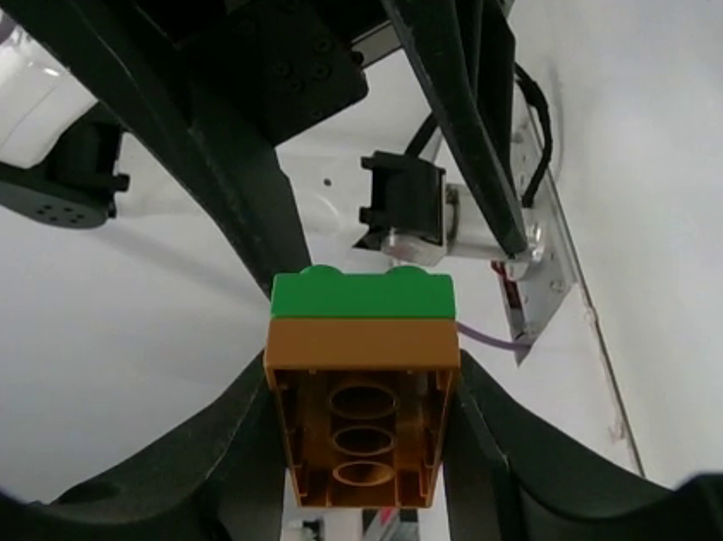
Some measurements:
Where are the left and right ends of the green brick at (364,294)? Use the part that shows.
(272,292) and (456,297)
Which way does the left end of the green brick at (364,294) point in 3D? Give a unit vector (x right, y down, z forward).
x=-1.00, y=-0.03, z=0.06
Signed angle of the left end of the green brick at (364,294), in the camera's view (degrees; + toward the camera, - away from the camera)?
-3
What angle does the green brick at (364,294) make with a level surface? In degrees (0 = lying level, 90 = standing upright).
77 deg
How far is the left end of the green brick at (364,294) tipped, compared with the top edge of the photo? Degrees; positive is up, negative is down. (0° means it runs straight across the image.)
2
